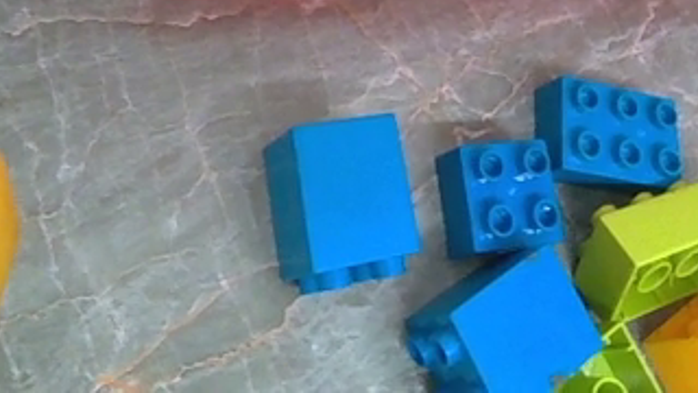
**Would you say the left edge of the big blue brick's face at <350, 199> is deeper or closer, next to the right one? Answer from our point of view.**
Closer

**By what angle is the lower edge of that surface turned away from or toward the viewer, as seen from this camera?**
Toward the viewer by 7 deg

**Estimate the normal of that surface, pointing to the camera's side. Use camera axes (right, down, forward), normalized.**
x=0.29, y=-0.11, z=-0.95

